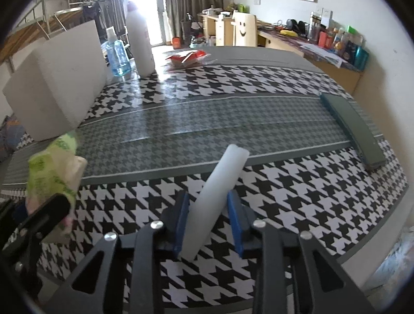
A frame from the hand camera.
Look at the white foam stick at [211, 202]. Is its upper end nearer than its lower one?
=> no
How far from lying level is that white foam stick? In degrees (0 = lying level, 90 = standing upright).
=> 3°
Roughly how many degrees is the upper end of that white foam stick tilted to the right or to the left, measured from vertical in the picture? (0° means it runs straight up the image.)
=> right by 27°
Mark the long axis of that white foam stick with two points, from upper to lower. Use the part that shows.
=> [237, 146] and [182, 257]
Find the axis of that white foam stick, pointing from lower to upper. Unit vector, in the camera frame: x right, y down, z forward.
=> [0.43, -0.77, 0.47]
